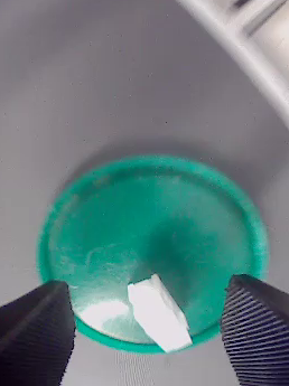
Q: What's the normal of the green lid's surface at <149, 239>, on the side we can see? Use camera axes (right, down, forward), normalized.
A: [0.03, 0.17, -0.99]
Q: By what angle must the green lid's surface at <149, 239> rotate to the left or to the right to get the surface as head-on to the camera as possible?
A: turn it 3° to the left
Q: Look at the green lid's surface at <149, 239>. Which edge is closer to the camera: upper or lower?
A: the upper edge
